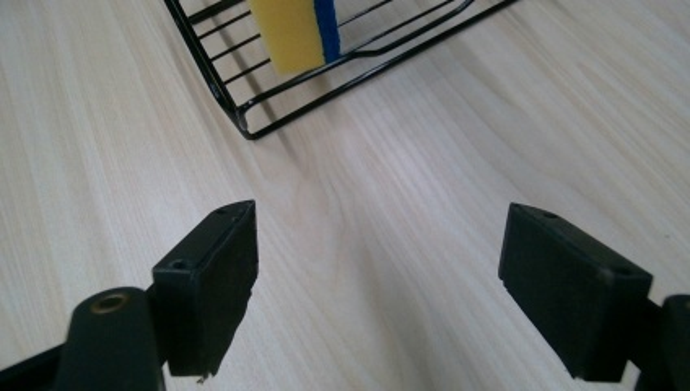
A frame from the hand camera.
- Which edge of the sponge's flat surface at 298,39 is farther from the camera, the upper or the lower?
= Lower
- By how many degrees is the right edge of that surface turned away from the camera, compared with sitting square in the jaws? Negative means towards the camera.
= 13
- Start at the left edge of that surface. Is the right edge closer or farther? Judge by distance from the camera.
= Farther
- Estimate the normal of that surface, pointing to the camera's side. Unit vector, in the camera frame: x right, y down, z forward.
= x=0.22, y=0.93, z=-0.29
